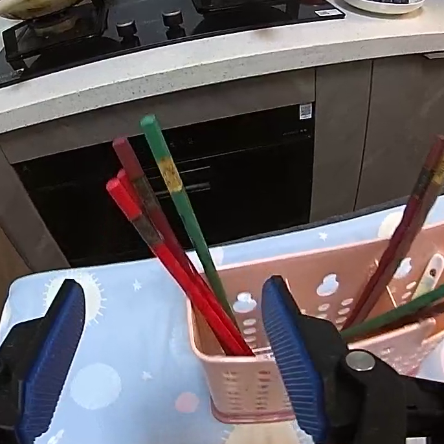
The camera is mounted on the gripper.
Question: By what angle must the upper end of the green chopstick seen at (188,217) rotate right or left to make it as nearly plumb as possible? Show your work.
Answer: Ends: upper (145,115); lower (230,319)
Axis, lower to upper (right, down, forward): (-0.26, -0.73, -0.63)
Up: (-0.06, -0.59, -0.81)
Result: turn it 9 degrees right

